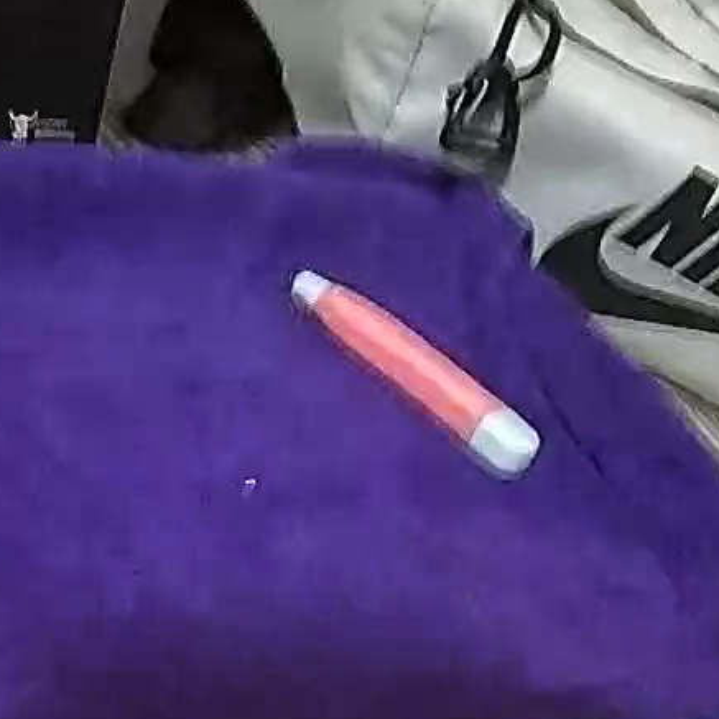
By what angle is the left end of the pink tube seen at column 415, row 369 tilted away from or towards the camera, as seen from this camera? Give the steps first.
Ends: left column 295, row 279; right column 529, row 466
Axis, right to left (right, down, forward): [-0.69, -0.55, 0.47]
Result: 26 deg away
